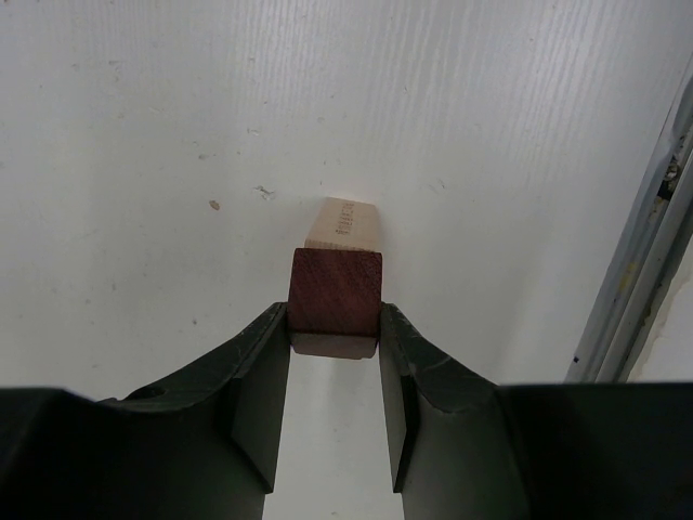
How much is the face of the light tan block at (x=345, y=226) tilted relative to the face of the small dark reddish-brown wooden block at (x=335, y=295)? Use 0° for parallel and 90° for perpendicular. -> 50 degrees
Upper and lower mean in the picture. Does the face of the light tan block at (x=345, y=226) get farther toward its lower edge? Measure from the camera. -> no
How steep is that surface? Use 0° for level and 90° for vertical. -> 90 degrees
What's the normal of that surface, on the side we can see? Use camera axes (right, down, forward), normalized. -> x=0.13, y=-0.94, z=-0.33
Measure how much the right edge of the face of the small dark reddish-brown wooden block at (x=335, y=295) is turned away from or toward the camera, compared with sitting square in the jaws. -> away from the camera by 2 degrees
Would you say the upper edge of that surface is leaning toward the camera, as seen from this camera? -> no
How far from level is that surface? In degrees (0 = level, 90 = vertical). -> 40 degrees
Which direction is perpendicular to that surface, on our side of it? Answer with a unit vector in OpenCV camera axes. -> x=0.02, y=-0.35, z=-0.94
